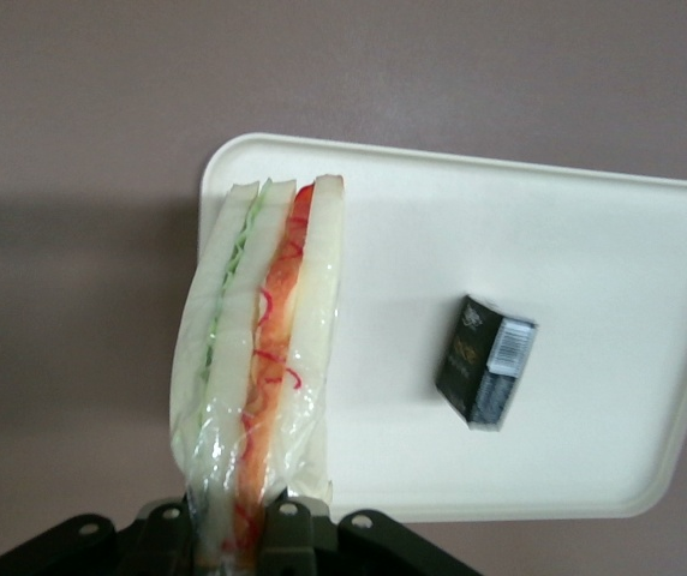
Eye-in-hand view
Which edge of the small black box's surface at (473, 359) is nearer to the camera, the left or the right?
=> The right edge.
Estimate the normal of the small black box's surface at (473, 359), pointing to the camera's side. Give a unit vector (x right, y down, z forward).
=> x=-0.96, y=-0.17, z=-0.23
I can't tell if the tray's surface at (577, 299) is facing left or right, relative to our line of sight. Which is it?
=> Right.
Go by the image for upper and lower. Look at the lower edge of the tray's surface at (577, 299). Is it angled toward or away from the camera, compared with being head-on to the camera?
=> Away from the camera.
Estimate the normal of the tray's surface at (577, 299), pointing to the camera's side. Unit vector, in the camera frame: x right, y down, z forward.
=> x=0.21, y=0.22, z=-0.95
